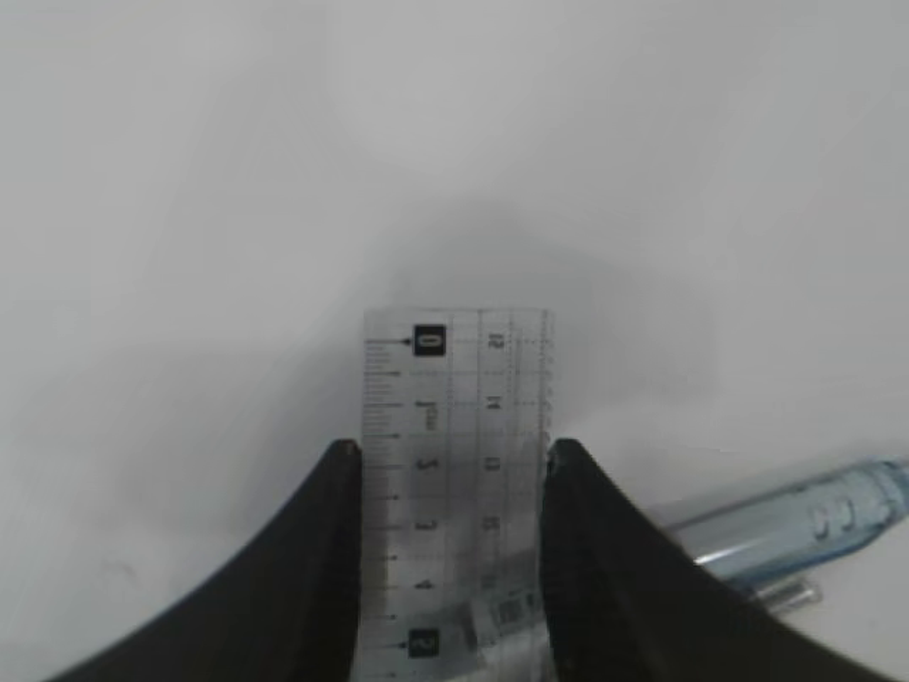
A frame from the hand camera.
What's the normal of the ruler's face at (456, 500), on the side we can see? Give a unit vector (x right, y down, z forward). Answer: [0.21, 0.17, -0.96]
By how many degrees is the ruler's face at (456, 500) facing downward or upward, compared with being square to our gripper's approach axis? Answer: up by 17 degrees
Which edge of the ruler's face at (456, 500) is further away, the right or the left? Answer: right
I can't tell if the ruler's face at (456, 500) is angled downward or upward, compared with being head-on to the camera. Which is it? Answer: down
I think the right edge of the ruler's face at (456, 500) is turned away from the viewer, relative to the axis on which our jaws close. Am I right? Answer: yes
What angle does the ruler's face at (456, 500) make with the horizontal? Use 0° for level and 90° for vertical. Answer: 9 degrees
